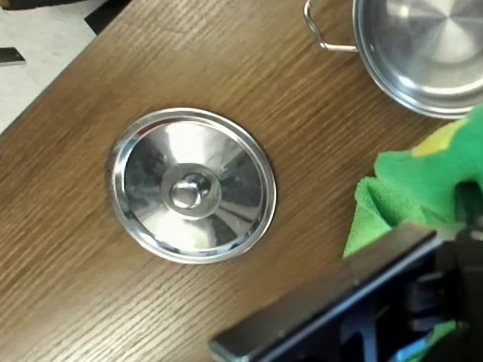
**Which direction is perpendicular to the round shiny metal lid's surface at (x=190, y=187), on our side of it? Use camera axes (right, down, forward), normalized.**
[-0.30, 0.29, -0.91]

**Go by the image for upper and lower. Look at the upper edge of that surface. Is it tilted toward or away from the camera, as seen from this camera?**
Toward.

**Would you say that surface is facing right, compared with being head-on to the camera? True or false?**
False.

